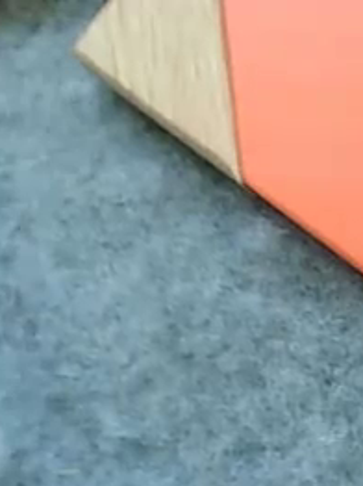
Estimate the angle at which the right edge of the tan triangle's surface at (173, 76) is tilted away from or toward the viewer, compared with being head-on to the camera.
Toward by 28°.
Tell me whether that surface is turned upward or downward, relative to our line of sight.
Up.
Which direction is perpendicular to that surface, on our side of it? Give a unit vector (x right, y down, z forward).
[-0.44, -0.24, -0.86]
